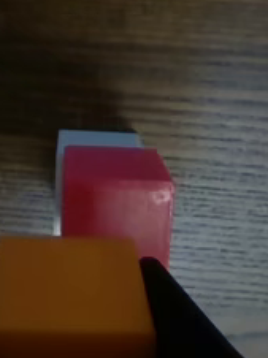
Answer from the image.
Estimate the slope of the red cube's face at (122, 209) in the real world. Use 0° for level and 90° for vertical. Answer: 5 degrees
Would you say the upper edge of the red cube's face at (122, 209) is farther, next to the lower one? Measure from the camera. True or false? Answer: false
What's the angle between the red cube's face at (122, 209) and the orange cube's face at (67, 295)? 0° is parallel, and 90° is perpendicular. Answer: 74 degrees
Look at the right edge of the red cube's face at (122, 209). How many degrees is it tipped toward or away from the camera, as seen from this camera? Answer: 8 degrees away
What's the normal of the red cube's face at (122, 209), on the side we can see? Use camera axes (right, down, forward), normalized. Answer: (0.16, 0.24, -0.96)
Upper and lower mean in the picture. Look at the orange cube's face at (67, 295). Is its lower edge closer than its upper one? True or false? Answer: true
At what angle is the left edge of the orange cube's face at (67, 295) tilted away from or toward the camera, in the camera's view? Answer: 4 degrees toward
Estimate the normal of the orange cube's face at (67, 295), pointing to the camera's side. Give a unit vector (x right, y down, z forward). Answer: (0.10, -0.87, -0.49)
